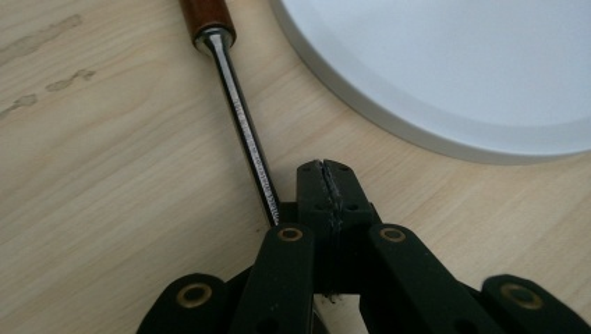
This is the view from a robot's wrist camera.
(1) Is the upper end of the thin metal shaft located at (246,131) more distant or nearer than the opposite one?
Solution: More distant.
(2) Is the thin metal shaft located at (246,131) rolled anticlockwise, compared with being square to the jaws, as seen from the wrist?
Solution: Yes.
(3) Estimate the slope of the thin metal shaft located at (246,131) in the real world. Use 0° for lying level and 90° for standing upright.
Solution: 4°.
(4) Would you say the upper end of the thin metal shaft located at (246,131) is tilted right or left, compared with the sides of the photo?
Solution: Left.
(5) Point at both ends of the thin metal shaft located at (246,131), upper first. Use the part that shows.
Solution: (211,28) and (277,224)
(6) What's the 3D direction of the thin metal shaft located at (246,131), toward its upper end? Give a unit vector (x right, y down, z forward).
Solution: [-0.33, -0.93, 0.14]
